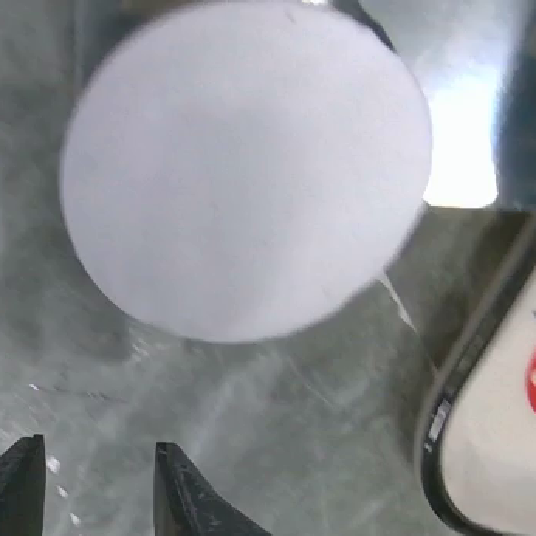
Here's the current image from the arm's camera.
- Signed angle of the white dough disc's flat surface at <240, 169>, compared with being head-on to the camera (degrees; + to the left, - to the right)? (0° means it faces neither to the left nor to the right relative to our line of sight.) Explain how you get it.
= Normal (right, down, forward): (0.12, 0.43, -0.89)
Result: -6
